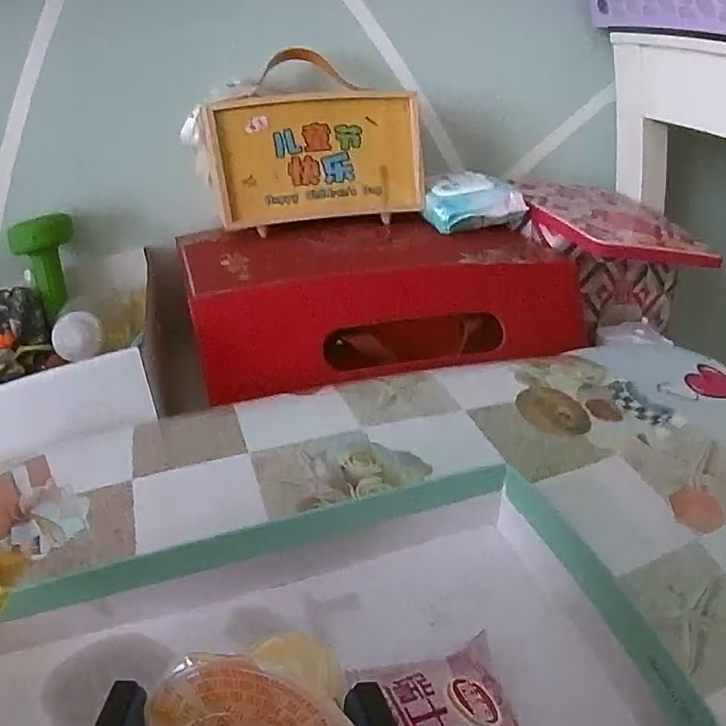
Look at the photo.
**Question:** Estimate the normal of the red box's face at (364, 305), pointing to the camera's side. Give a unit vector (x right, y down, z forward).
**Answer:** x=0.30, y=0.07, z=-0.95

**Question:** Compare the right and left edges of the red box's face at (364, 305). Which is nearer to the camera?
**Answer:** Left.

